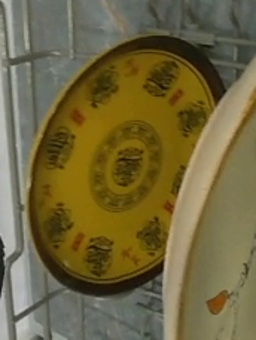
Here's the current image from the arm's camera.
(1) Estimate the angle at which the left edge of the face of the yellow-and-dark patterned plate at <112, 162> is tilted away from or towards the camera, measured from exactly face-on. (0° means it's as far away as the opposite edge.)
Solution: Towards the camera by 42 deg.
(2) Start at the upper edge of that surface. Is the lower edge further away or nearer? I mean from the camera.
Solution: Further away.
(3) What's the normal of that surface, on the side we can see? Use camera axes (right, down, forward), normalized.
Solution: [0.66, 0.29, -0.69]
